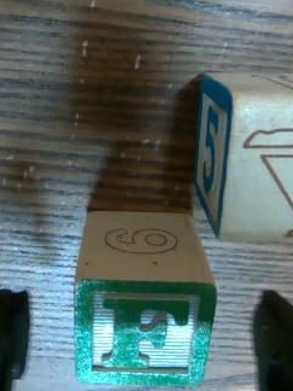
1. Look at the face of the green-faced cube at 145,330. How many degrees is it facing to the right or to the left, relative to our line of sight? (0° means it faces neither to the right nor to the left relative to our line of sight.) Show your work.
Normal (right, down, forward): [0.05, 0.36, -0.93]
Result: To the right by 3 degrees.
